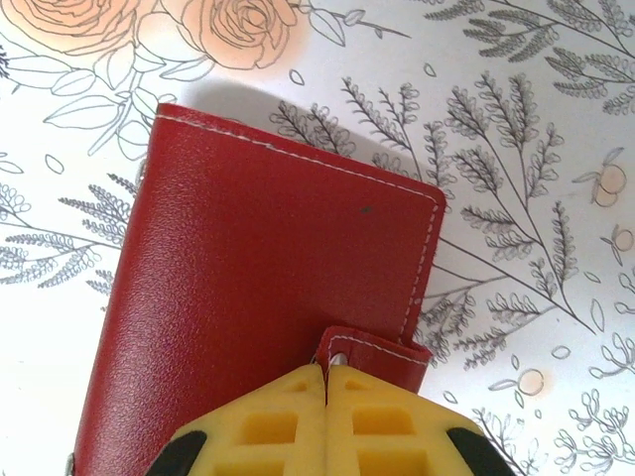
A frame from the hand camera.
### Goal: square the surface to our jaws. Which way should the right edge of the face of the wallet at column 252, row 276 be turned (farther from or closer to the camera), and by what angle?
turn it closer to the camera by 8 deg

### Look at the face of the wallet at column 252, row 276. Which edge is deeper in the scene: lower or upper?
lower

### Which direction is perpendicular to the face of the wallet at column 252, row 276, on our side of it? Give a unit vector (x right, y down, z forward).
[0.14, 0.08, -0.99]

